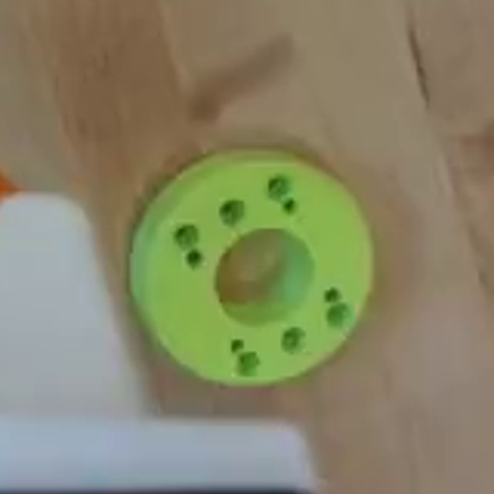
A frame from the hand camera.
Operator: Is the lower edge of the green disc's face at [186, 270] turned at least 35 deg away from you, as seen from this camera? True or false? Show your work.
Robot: Normal (right, down, forward): (0.43, 0.34, -0.84)
Result: false
